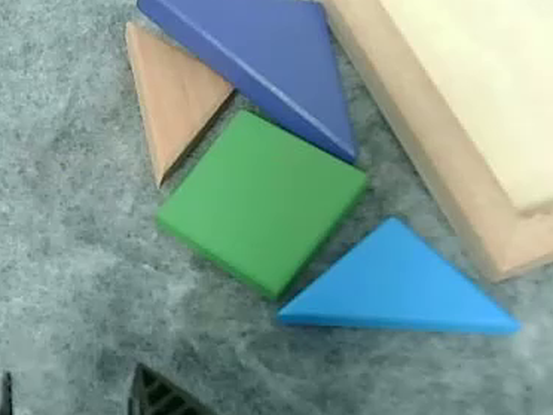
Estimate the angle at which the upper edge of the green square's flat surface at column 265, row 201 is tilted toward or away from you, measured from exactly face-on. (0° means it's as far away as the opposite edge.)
21 degrees away

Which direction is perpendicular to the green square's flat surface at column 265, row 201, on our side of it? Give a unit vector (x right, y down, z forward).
(0.10, -0.35, -0.93)

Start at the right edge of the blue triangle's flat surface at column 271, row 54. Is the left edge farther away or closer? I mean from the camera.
closer

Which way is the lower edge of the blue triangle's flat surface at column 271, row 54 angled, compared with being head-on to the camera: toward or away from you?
toward

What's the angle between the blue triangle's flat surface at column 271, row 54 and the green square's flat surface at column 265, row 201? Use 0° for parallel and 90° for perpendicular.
16 degrees

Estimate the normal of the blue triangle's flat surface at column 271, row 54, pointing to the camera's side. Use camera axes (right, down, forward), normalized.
(0.33, -0.44, -0.83)

